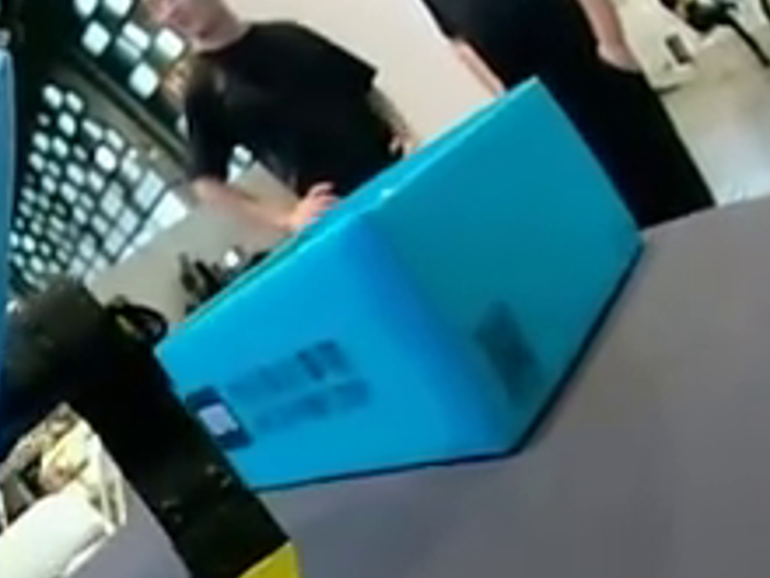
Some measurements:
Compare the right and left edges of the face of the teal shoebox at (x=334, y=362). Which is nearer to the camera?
the right edge
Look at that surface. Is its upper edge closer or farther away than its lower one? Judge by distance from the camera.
closer
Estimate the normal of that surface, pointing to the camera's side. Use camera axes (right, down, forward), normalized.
(-0.52, 0.47, -0.71)
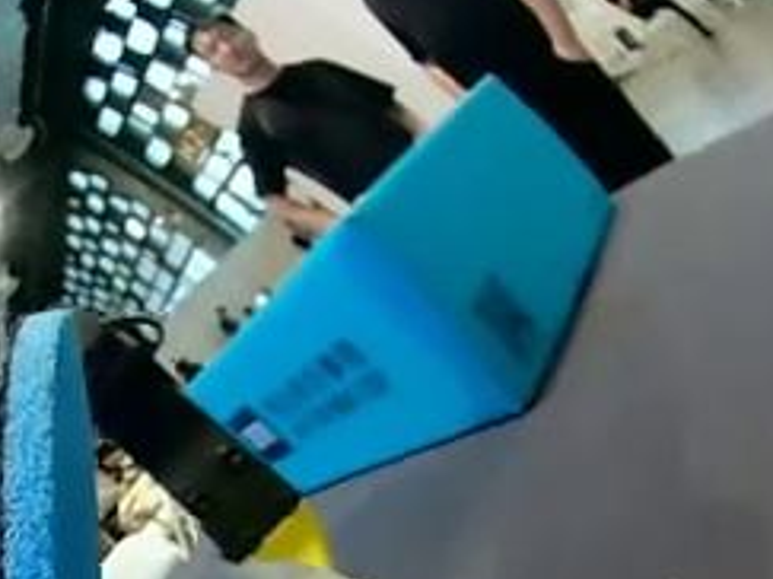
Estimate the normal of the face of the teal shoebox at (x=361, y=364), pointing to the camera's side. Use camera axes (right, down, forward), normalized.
(-0.44, 0.54, -0.71)
